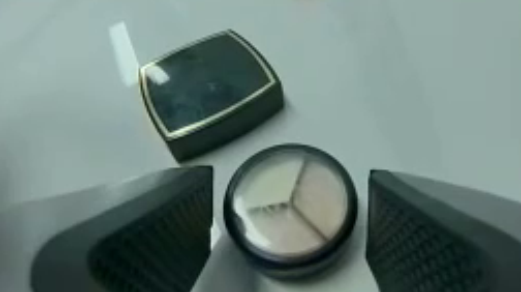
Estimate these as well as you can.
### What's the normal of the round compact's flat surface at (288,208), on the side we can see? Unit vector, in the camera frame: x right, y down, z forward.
x=-0.16, y=-0.53, z=-0.84

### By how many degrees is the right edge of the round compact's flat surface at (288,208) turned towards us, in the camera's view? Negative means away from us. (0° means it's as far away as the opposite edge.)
6

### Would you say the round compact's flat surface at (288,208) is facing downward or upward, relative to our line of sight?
up

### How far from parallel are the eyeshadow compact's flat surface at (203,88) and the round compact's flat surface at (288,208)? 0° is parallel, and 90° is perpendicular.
1°

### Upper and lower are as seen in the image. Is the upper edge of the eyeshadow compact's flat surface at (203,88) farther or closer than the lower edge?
farther

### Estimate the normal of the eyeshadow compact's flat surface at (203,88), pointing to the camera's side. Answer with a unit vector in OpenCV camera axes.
x=-0.15, y=-0.54, z=-0.83

